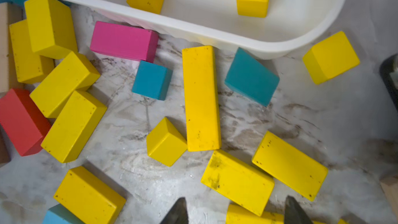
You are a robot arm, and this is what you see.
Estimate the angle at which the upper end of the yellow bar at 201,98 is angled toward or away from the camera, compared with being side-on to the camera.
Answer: 6° away from the camera
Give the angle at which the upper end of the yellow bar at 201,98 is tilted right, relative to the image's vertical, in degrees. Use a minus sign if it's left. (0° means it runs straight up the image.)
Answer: -4
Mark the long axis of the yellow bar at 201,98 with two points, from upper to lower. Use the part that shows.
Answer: 197,46 and 204,150
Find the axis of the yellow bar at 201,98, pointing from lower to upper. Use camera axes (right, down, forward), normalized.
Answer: [-0.08, -1.00, 0.04]
